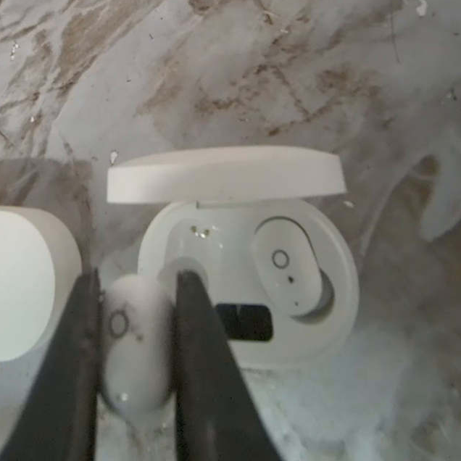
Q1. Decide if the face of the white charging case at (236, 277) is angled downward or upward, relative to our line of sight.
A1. down

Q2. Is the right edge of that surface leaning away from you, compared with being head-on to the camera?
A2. nope

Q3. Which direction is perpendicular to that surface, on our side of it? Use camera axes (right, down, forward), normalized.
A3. (-0.20, 0.09, -0.98)

